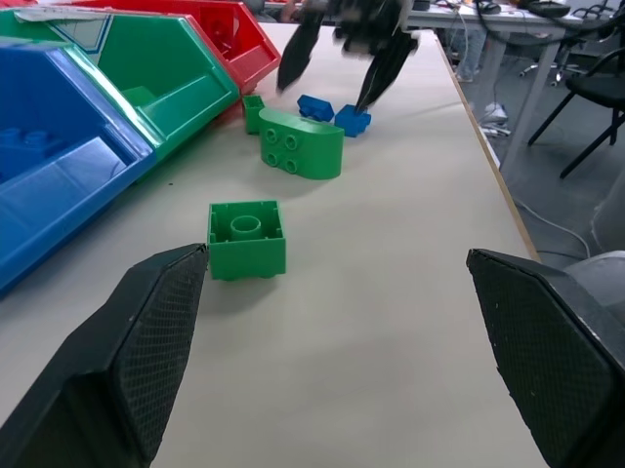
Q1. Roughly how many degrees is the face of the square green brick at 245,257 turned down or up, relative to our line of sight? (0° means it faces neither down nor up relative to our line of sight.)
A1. down by 38°

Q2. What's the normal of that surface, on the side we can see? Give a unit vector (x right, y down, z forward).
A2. [0.13, 0.57, -0.81]

